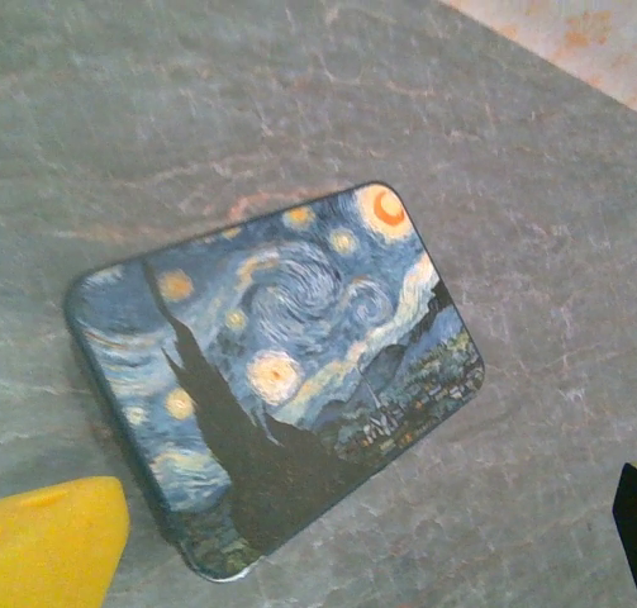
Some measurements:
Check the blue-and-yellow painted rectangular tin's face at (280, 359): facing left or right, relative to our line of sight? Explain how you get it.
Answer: Normal (right, down, forward): (0.43, -0.26, -0.87)
Result: Right
